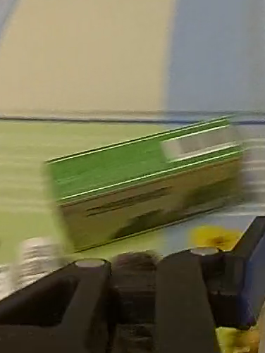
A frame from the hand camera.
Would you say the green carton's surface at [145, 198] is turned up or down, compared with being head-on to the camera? down
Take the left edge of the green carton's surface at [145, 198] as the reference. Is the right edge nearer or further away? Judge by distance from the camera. further away
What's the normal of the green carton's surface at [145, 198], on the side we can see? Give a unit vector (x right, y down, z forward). [0.28, 0.75, -0.60]
